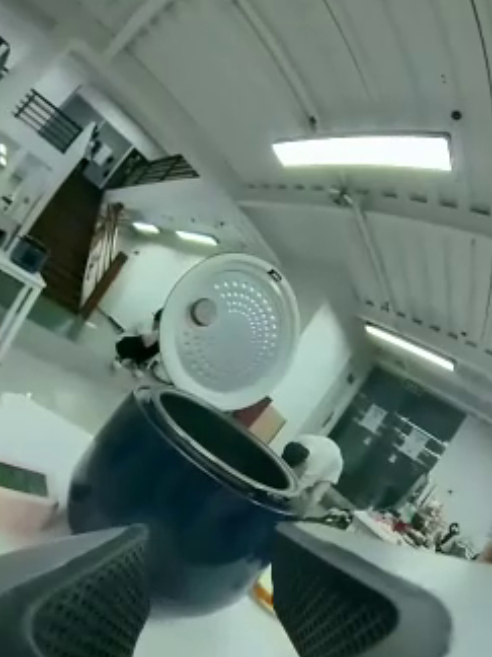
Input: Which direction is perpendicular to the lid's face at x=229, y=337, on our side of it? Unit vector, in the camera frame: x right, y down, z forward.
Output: (0.51, 0.16, -0.85)
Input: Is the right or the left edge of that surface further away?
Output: Right
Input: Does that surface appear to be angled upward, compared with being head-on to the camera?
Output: No
